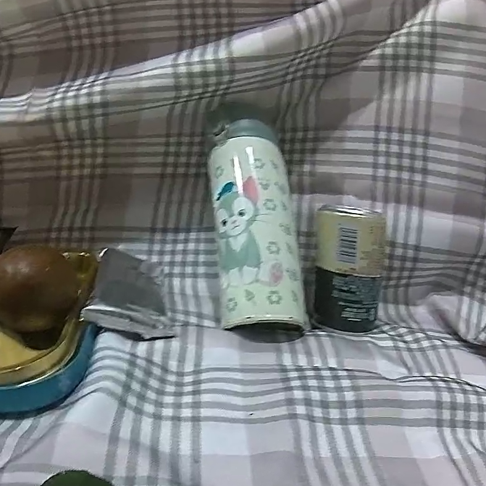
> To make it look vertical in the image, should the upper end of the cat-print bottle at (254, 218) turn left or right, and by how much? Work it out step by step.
Ends: upper (239, 103); lower (261, 335)
Result: turn it right by 5 degrees
